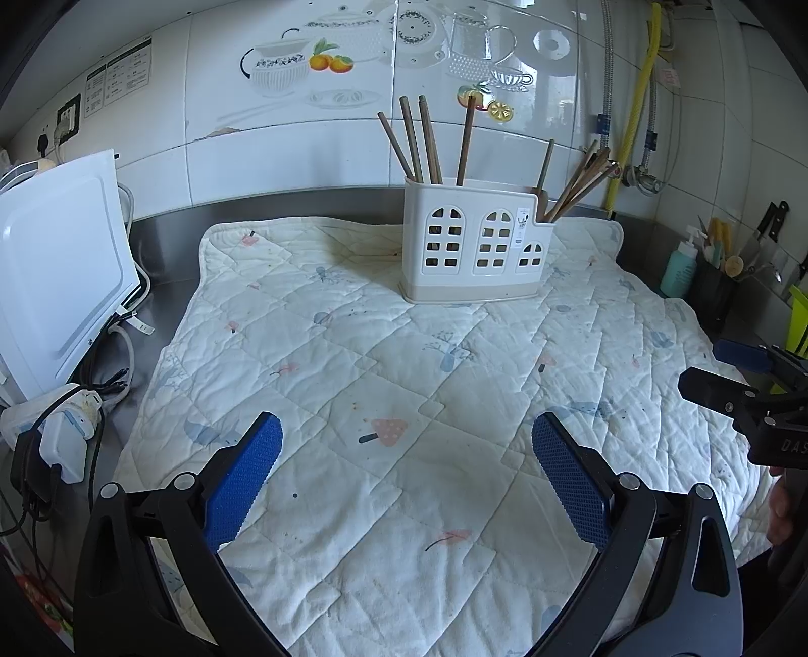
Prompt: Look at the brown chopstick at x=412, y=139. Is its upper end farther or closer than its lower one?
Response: closer

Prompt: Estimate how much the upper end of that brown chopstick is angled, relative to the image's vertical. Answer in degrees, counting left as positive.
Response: 11

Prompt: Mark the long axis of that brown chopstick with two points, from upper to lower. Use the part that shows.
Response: x=403, y=96 and x=420, y=183

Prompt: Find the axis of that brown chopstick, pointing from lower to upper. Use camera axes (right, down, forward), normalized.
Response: [-0.18, -0.47, -0.86]

